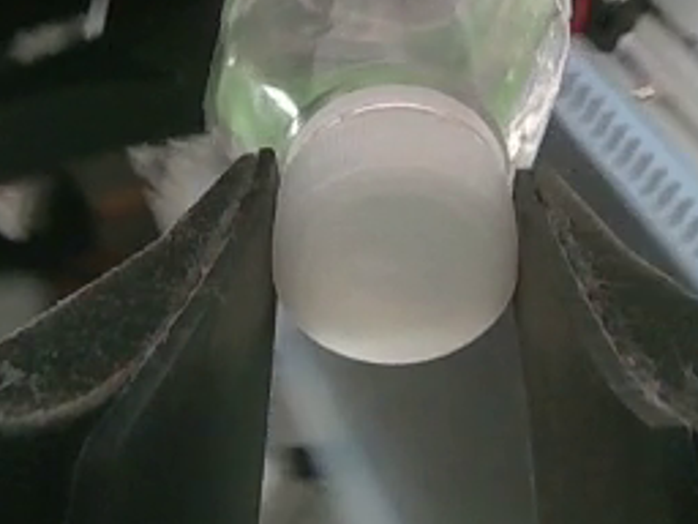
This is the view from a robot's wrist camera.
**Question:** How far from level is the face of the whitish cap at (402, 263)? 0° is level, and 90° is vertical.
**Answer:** 60°.

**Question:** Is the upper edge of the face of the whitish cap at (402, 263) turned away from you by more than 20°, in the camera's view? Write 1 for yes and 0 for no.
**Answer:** 0

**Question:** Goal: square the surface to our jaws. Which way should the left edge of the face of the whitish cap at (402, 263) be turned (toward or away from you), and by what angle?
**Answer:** Turn it 2° away from me.

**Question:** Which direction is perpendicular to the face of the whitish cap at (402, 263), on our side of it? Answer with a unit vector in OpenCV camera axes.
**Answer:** (-0.02, 0.54, -0.84)

